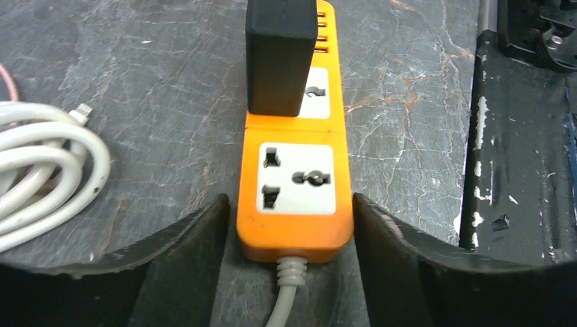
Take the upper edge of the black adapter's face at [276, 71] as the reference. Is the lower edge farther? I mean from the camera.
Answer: Yes.
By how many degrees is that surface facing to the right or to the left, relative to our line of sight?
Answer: 2° left.
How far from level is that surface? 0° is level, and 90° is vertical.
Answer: 89°.
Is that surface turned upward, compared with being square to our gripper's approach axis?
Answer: No.
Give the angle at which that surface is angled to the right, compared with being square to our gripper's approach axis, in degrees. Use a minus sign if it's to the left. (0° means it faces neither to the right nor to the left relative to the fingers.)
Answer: 0
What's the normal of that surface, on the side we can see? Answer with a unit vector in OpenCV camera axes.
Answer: [0.00, 0.88, -0.48]
